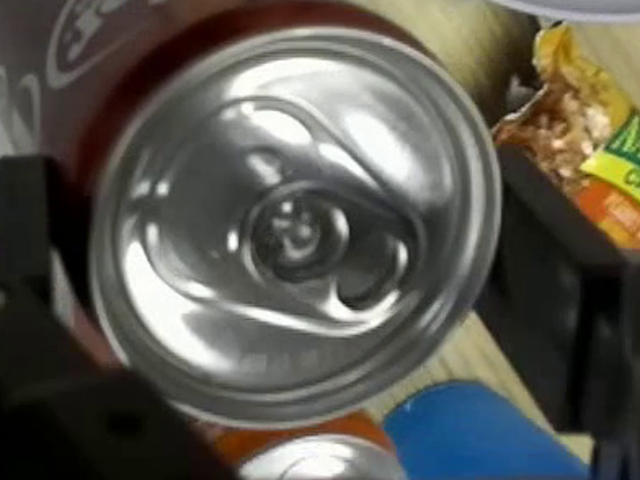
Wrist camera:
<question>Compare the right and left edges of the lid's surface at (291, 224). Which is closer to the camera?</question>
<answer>The left edge.</answer>
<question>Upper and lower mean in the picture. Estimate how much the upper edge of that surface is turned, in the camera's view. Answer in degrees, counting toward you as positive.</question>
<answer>14</answer>
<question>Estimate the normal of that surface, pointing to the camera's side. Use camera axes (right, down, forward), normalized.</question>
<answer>[0.28, 0.25, -0.93]</answer>
